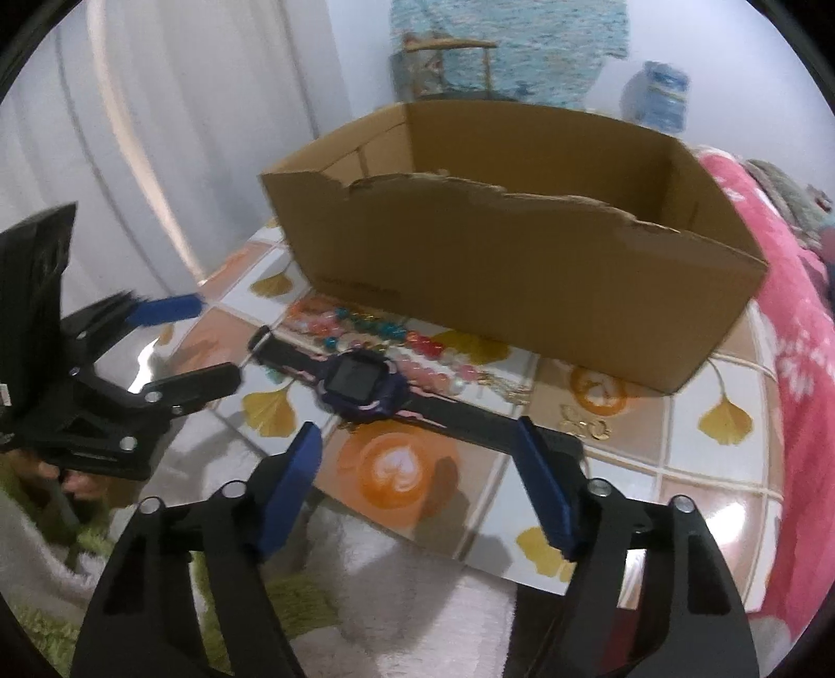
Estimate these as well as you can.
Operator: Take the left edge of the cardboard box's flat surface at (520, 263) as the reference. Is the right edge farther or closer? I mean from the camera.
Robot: Closer
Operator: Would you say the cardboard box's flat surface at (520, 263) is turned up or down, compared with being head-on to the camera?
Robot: Down
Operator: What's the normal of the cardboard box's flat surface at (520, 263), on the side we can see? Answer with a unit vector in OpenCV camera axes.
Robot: x=-0.45, y=0.74, z=-0.50
